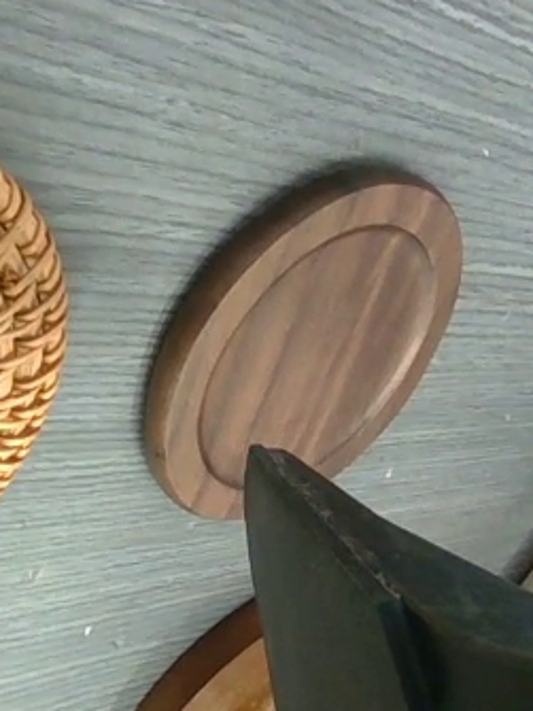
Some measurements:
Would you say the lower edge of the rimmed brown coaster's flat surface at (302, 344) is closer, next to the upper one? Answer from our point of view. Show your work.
Normal (right, down, forward): x=0.65, y=0.53, z=-0.55
Result: Nope.
